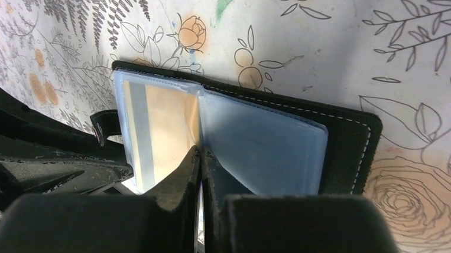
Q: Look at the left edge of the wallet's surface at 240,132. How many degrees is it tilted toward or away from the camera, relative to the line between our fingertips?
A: away by 39 deg
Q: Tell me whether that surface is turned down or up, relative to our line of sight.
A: down
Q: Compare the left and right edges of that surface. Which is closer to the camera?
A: right
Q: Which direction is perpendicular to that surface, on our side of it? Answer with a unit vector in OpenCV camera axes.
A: [-0.56, 0.33, -0.76]
